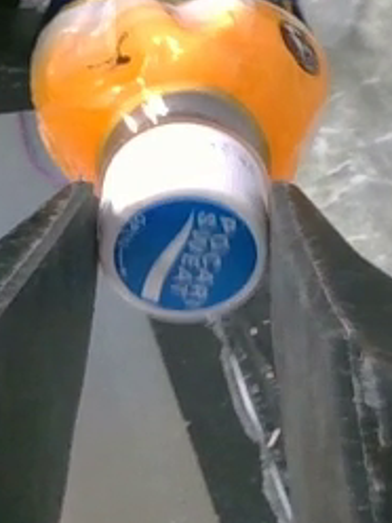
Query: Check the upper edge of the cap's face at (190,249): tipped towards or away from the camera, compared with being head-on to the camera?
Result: towards
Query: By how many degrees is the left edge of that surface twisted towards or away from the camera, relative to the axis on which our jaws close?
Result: towards by 4°
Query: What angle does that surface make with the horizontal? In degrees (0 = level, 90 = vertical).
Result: 54°
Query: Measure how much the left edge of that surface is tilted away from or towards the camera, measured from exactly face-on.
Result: towards by 2°
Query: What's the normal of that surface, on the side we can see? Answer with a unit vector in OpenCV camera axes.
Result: [0.03, 0.55, -0.83]
